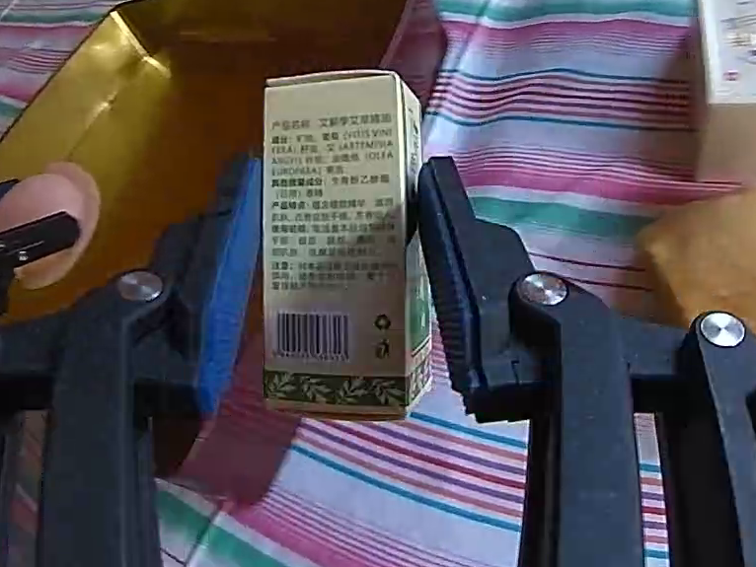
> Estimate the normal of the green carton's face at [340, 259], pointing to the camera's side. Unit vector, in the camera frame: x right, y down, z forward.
[-0.20, 0.08, -0.98]
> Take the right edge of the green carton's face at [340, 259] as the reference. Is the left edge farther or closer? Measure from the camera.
Farther.
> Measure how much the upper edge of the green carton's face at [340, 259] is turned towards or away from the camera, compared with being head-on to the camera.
Towards by 2°.
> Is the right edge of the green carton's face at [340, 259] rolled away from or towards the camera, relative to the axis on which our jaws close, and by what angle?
Towards by 16°.
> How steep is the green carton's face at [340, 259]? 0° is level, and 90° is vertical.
32°.
